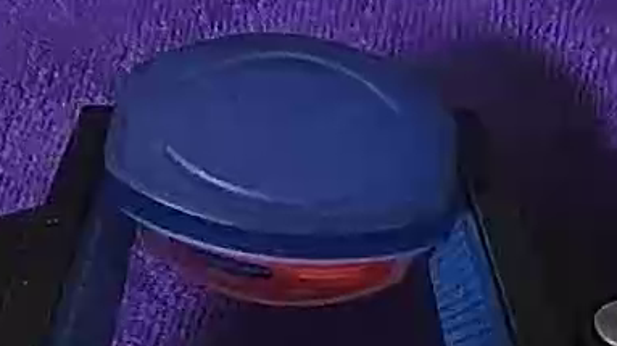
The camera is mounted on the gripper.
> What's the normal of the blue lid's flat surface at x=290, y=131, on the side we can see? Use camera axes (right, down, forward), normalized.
(0.03, -0.55, -0.84)
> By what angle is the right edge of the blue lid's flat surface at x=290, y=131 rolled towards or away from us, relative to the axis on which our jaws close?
0°
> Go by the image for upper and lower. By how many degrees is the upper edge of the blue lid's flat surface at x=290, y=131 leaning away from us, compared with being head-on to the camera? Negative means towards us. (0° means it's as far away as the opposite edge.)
36
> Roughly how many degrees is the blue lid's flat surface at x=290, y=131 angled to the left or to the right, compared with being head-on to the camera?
1° right
